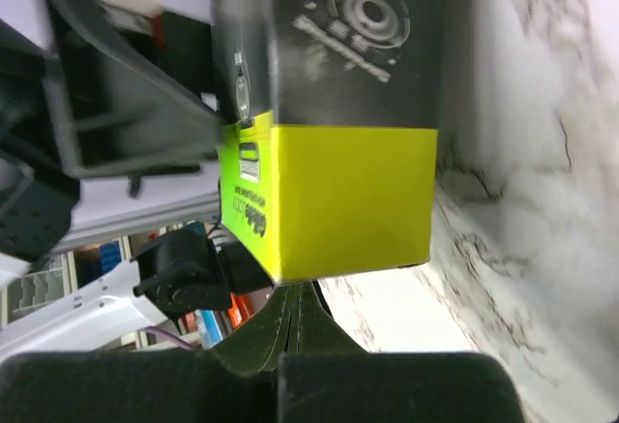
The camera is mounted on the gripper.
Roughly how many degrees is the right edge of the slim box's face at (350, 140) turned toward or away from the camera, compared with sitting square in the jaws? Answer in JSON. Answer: {"direction": "away", "degrees": 13}
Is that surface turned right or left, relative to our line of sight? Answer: Right.
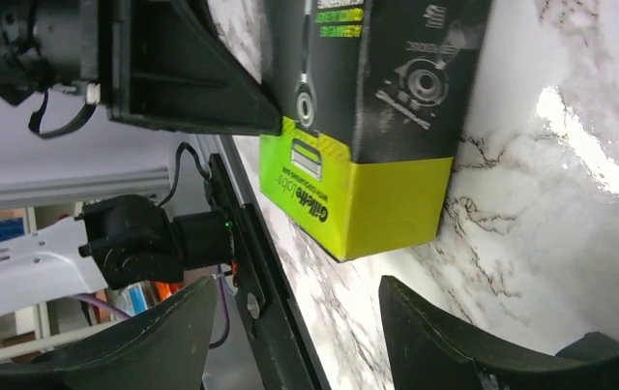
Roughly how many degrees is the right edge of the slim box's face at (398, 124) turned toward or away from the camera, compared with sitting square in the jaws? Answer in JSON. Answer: {"direction": "away", "degrees": 23}
